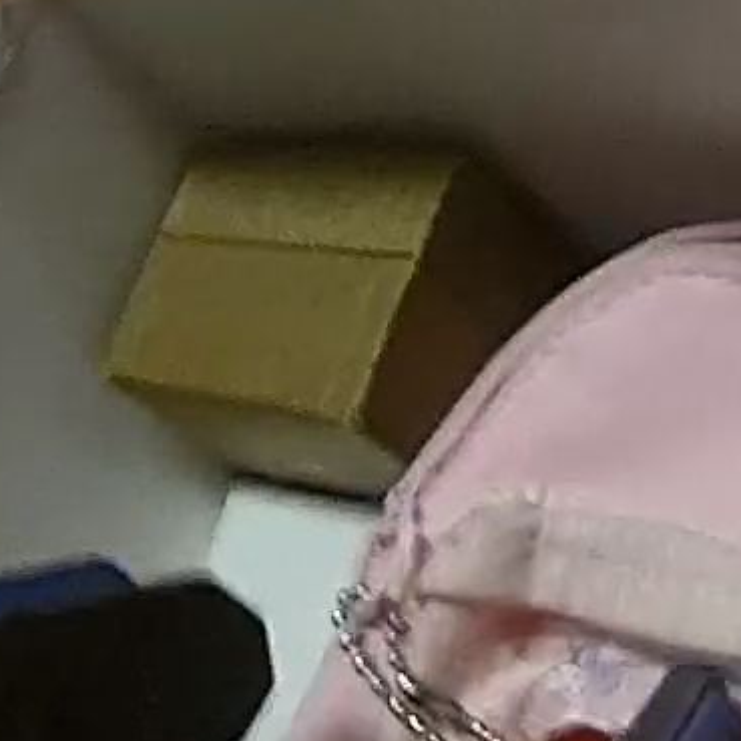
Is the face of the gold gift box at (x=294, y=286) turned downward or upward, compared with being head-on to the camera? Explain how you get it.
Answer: Normal (right, down, forward): (-0.56, -0.39, -0.73)
Result: up
